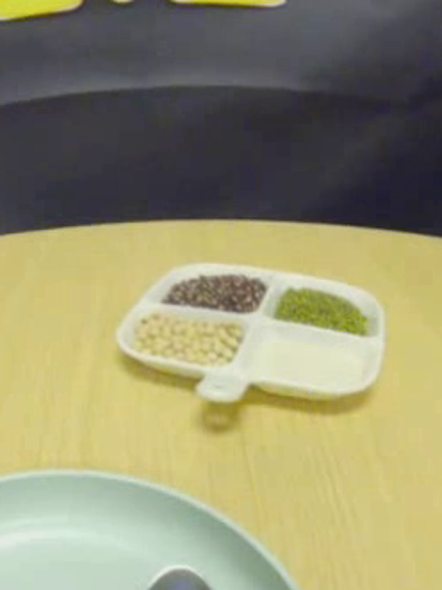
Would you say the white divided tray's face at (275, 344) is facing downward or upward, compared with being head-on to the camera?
Up

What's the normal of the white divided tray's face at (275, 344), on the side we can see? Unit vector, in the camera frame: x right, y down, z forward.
[0.03, -0.88, -0.47]

